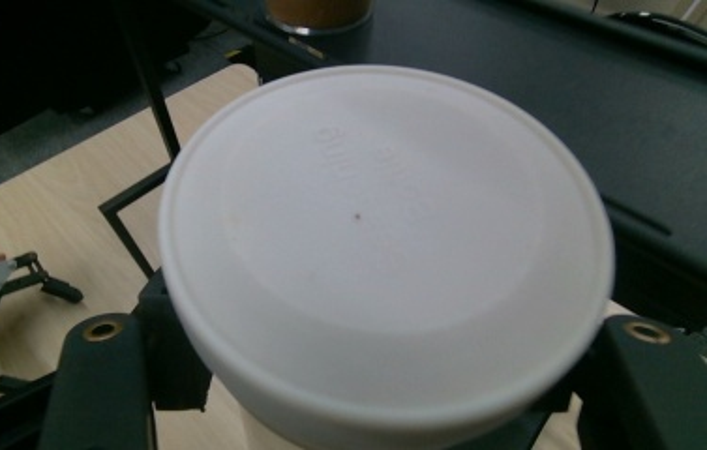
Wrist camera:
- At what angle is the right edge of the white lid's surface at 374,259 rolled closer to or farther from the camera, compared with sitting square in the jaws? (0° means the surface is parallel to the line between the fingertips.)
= 0°.
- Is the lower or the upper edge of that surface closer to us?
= Lower.
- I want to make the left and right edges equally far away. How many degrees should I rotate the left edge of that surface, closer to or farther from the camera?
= Turn it farther from the camera by 9°.
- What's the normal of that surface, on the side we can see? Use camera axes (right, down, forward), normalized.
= (0.09, -0.57, -0.82)
